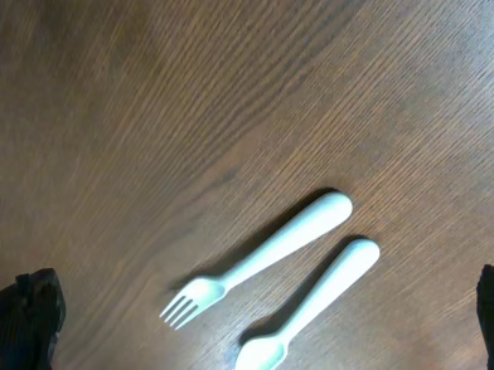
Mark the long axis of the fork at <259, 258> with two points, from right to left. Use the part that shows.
<349, 199> and <163, 321>
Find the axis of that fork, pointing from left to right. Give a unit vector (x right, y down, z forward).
(0.71, -0.54, -0.45)
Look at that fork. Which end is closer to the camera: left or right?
Right.
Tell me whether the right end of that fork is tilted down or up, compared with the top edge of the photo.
Up.
